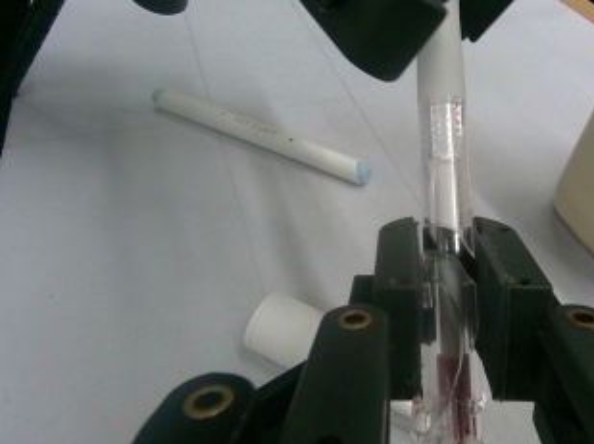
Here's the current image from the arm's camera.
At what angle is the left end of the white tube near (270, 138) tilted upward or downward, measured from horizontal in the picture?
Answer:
21° upward
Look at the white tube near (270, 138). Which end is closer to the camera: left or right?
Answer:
the right end
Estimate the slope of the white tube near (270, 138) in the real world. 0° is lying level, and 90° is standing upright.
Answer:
1°
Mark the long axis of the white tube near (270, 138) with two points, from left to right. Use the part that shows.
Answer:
(153, 94) and (369, 176)
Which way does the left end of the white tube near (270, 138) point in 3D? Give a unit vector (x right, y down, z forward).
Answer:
[-0.83, -0.36, 0.42]
